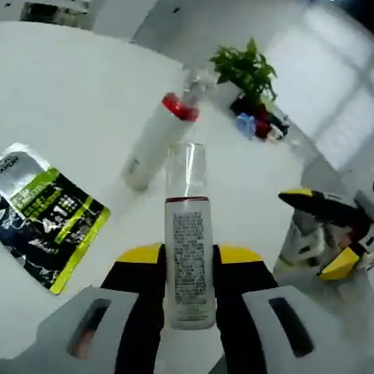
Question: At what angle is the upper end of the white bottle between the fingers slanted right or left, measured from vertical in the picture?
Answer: 2° left

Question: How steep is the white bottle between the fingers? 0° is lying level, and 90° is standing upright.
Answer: 22°

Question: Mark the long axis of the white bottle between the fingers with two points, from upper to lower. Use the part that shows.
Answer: (184, 143) and (192, 329)

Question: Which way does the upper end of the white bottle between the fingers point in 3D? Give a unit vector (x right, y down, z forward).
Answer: [-0.04, -0.96, 0.28]

